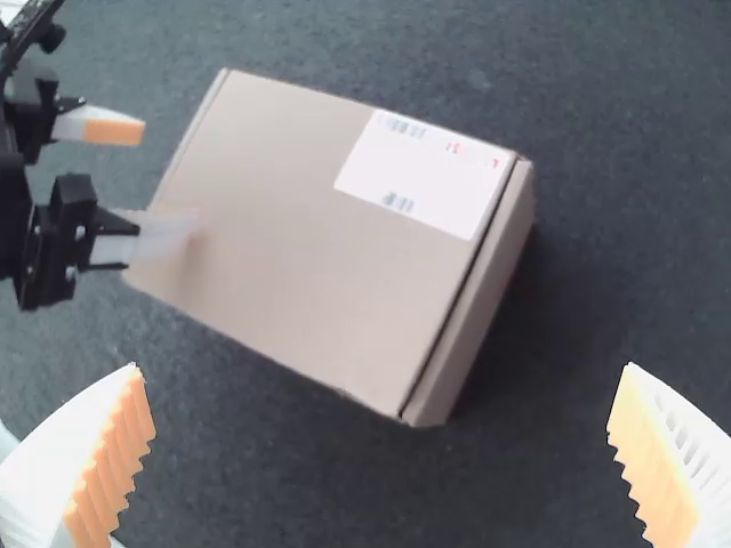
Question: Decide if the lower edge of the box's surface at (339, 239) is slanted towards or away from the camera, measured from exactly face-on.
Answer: Towards.

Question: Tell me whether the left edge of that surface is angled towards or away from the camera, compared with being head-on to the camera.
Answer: Away.

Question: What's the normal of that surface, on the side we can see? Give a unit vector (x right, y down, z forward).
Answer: [-0.29, -0.20, -0.93]

